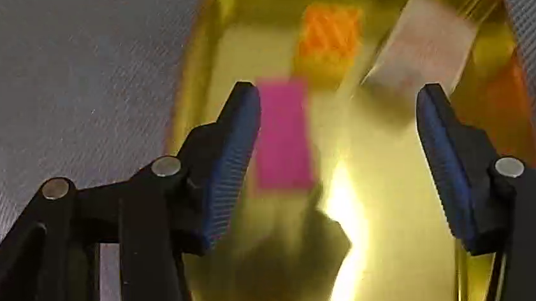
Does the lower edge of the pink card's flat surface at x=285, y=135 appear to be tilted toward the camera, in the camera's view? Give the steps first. Normal (right, down, forward): [0.07, -0.16, -0.98]
Result: Yes.
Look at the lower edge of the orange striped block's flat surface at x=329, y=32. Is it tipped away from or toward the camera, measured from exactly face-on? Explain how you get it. Normal (right, down, forward): [-0.02, -0.08, -1.00]
Result: Toward.
